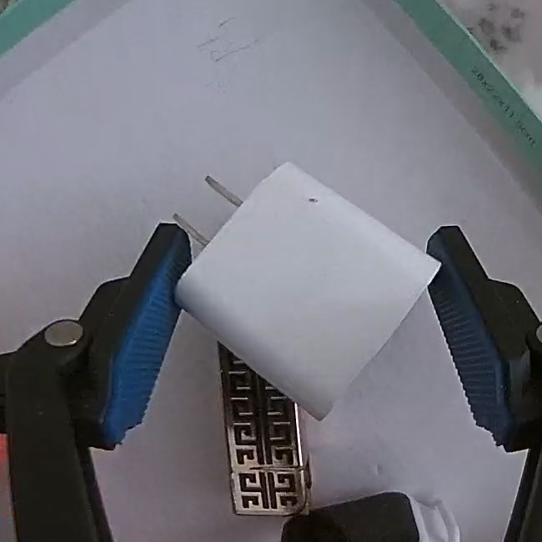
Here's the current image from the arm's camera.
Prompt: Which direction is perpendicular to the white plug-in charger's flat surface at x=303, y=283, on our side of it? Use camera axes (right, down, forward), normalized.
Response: x=-0.15, y=-0.20, z=-0.97

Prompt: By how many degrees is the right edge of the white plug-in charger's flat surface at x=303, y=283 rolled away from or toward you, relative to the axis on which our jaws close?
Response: 6° toward

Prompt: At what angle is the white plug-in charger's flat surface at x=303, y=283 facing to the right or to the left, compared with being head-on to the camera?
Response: 5° left

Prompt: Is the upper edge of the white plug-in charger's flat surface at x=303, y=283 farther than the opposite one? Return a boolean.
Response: true

